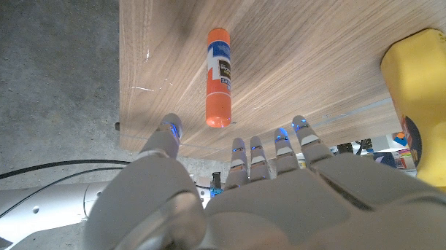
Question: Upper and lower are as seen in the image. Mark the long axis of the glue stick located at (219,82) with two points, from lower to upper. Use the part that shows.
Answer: (218,127) and (220,28)

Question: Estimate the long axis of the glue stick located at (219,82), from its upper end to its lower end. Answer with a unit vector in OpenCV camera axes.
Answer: x=-0.02, y=0.94, z=-0.34

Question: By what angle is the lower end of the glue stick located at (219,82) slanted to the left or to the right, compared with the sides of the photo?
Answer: 1° left

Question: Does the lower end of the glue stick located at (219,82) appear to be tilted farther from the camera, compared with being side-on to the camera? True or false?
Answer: false

